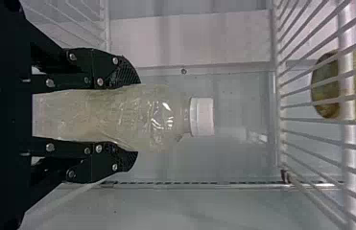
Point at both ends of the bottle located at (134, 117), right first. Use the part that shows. (213, 118) and (33, 116)
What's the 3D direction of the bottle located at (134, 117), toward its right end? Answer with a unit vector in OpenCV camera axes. (1.00, 0.01, 0.04)
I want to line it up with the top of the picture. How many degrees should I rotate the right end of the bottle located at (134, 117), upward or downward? Turn it upward by 1°
